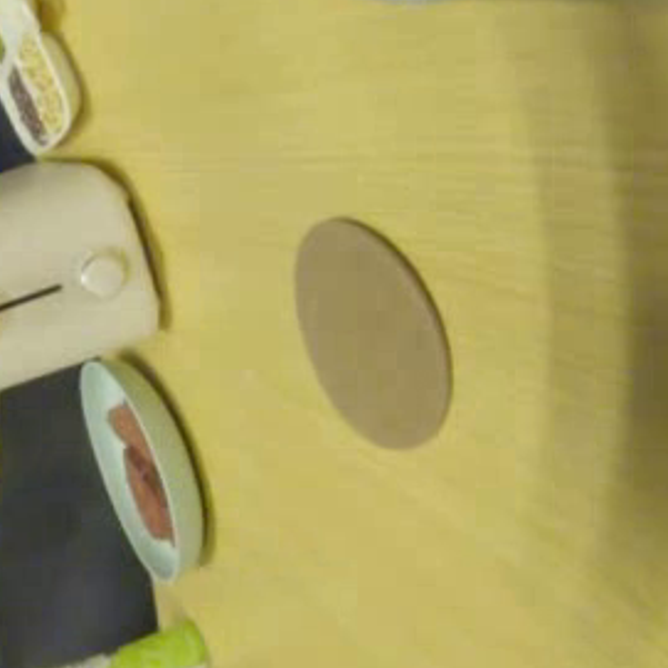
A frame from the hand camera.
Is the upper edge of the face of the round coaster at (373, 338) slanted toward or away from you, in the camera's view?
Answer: Toward
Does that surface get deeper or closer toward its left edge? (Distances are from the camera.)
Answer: Deeper
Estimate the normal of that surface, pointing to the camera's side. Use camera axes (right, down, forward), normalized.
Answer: [-0.82, 0.32, -0.48]
